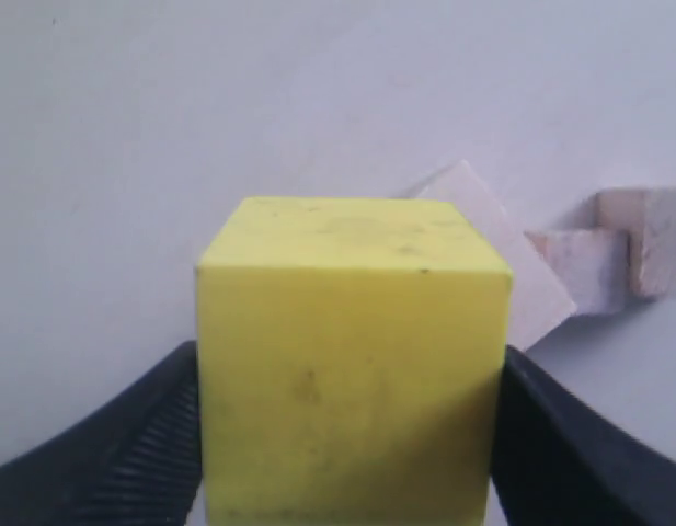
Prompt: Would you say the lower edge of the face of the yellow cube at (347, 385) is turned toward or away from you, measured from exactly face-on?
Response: Away from me

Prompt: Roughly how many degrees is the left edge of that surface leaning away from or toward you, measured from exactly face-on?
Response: 4° toward me

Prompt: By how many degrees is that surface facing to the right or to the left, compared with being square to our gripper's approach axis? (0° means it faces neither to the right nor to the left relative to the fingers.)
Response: 3° to the right

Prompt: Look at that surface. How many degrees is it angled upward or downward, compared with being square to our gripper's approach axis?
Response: 6° upward

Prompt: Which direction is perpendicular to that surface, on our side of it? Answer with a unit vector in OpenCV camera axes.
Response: (0.04, 0.29, -0.96)

